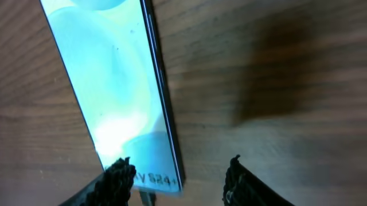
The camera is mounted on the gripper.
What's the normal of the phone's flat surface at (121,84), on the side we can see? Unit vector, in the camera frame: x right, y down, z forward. x=-0.34, y=0.37, z=-0.86
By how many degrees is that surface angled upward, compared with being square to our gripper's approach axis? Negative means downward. 2
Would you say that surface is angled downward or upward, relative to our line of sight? downward
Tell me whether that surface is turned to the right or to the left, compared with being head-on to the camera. to the left
